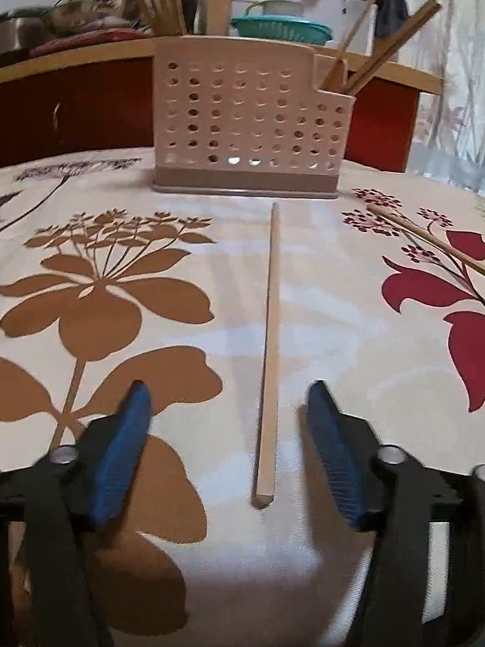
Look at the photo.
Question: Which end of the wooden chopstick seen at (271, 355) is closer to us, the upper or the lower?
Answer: lower

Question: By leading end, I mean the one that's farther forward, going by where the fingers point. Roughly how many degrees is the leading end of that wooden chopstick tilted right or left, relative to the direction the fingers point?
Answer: right by 8 deg

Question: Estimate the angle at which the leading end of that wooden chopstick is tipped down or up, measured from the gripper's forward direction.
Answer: up by 23 deg

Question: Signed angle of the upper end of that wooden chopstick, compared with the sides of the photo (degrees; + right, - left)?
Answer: 2

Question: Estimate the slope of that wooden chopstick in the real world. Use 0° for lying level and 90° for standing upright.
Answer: 1 deg

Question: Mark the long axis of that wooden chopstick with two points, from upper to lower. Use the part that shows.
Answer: (274, 202) and (262, 507)

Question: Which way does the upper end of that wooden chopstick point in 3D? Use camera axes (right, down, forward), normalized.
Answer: [0.09, -0.66, 0.74]

